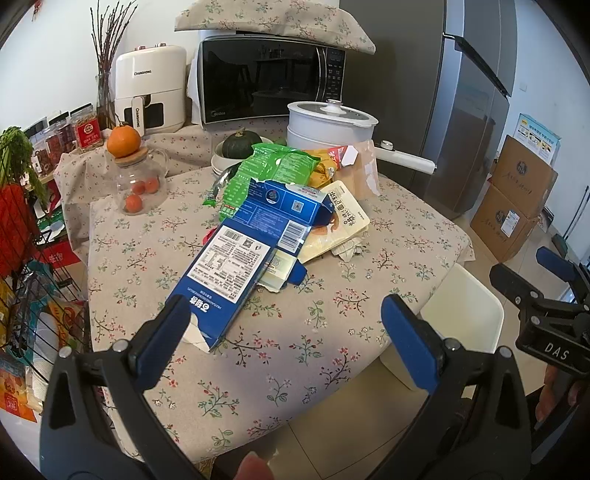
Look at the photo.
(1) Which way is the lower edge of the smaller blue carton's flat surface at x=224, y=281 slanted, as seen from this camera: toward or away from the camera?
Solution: toward
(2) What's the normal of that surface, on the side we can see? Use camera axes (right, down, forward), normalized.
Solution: (0.08, -0.55, -0.83)
